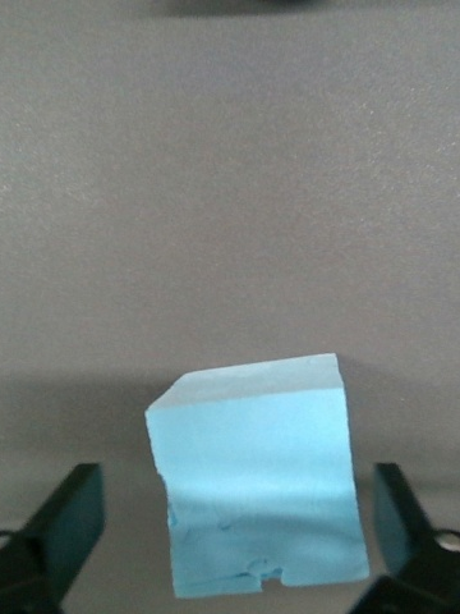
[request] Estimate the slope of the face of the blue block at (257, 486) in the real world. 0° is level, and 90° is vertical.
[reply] 2°
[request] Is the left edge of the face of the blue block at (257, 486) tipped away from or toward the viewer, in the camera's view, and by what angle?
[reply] 3° away from the viewer
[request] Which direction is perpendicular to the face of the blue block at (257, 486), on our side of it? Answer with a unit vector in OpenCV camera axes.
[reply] (-0.10, 0.03, -0.99)
